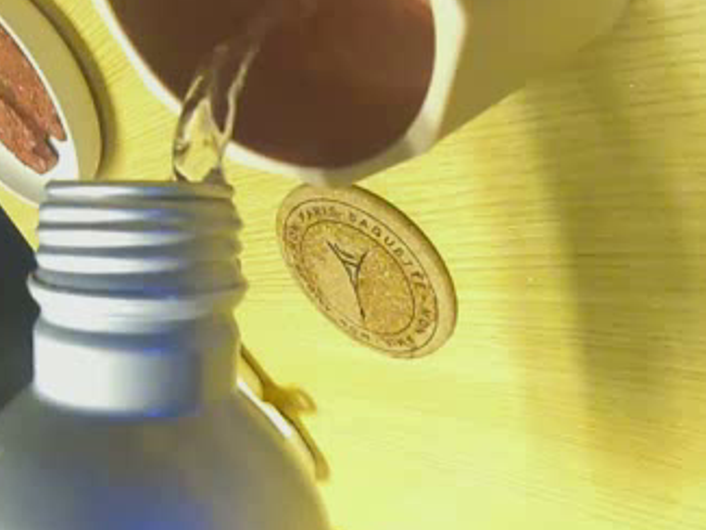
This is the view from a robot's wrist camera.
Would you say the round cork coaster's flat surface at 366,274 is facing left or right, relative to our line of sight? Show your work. Normal (right, down, forward): x=-0.52, y=0.58, z=-0.63
Result: left
